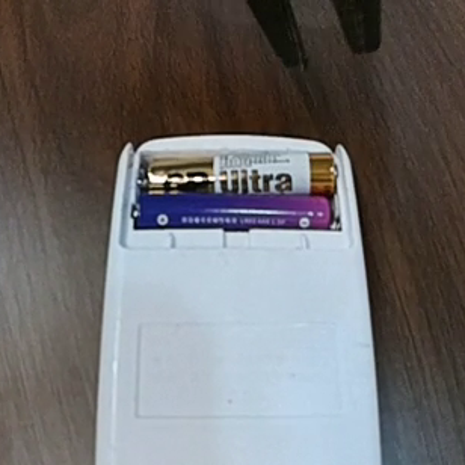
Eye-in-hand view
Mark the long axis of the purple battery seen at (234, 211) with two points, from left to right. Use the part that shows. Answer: (135, 212) and (333, 214)
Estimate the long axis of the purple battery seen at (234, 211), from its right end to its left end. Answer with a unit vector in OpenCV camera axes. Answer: [-1.00, -0.01, 0.01]
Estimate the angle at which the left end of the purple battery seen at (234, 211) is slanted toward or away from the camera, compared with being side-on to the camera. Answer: 1° away
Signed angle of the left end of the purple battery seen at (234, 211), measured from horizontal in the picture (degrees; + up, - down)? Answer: 1
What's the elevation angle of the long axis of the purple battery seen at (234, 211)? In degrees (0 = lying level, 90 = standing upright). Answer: 1°
